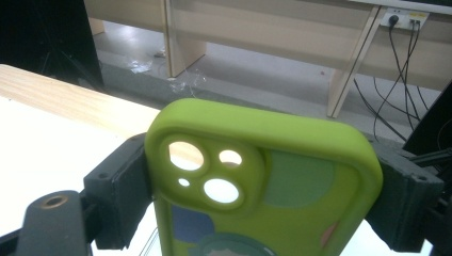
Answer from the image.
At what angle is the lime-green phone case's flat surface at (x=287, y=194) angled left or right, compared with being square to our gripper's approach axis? left by 10 degrees
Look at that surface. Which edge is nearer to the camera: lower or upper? upper
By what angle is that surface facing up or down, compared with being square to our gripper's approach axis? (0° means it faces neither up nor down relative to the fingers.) down by 7 degrees
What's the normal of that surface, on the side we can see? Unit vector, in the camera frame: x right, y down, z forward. (-0.17, 0.41, -0.90)
